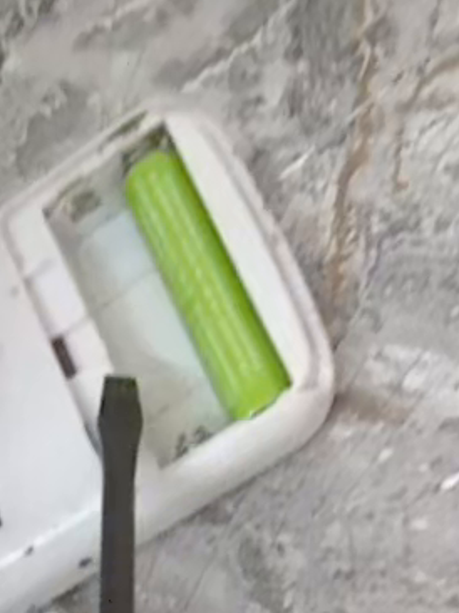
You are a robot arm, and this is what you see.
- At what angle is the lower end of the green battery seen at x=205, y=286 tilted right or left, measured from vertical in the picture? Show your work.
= Ends: lower x=263, y=410; upper x=143, y=154
Result: 25 deg right
